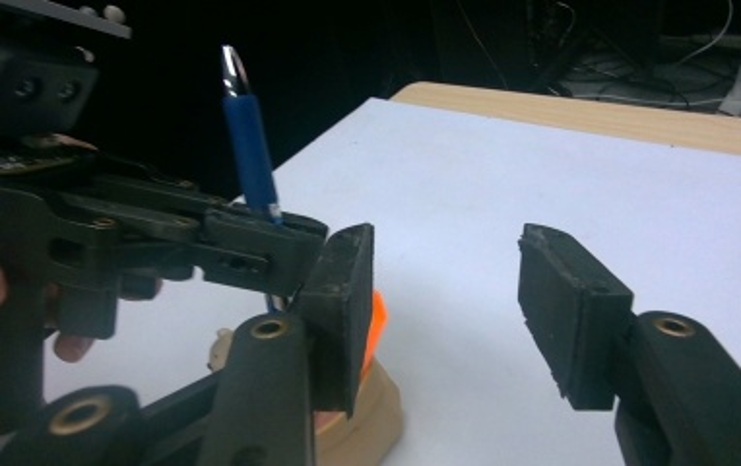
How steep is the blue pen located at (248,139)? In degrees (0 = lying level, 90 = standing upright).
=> 63 degrees
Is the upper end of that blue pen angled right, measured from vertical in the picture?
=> No
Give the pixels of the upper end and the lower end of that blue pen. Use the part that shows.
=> (230,45) and (265,225)
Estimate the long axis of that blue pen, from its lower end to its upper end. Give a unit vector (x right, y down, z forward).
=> [-0.12, -0.95, -0.28]
